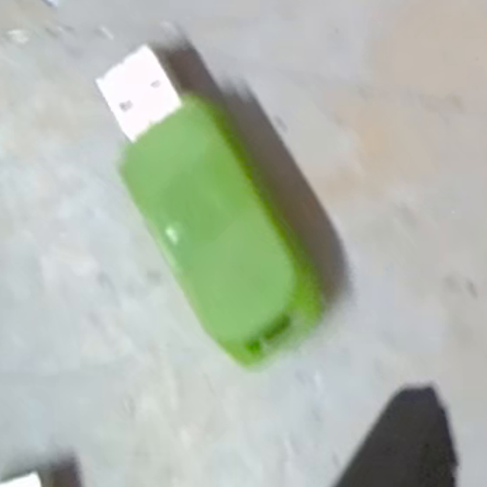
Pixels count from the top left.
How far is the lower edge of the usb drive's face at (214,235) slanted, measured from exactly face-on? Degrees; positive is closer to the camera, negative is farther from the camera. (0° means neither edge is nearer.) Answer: -6
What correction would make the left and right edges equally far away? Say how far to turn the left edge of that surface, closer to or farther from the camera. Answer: turn it closer to the camera by 25°
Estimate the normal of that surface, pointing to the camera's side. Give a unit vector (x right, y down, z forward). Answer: x=-0.39, y=0.11, z=-0.91
